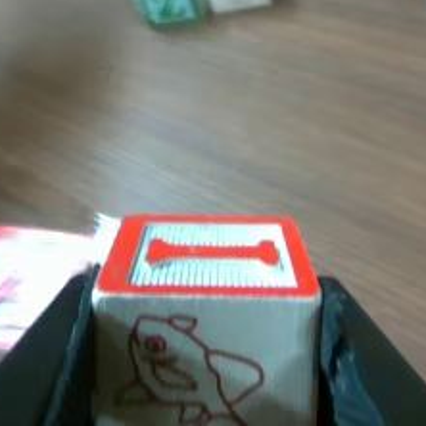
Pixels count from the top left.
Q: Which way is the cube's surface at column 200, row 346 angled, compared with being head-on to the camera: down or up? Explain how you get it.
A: Normal (right, down, forward): x=0.02, y=0.37, z=-0.93
Result: Down
